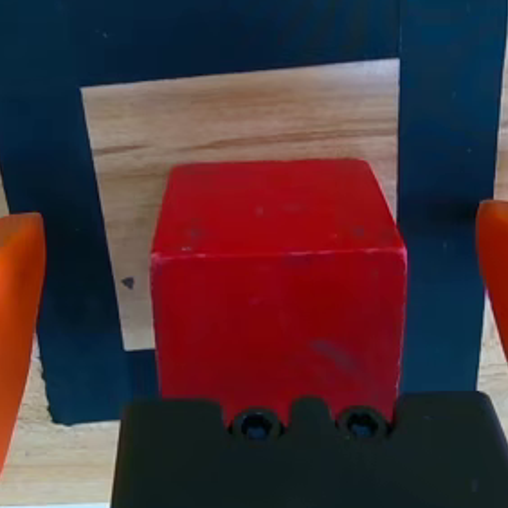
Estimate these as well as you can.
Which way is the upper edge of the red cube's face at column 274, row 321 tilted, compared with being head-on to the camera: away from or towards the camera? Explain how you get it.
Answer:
Normal (right, down, forward): [0.01, 0.46, -0.89]
Result: Towards
